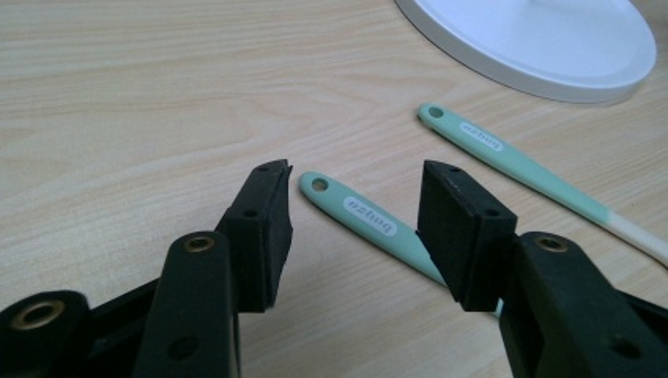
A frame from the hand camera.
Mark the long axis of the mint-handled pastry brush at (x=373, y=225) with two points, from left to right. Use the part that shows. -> (x=300, y=176) and (x=451, y=278)
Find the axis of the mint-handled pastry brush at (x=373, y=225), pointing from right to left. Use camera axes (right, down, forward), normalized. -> x=-0.82, y=-0.55, z=0.16
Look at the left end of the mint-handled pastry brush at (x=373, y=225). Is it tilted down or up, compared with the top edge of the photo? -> Up.
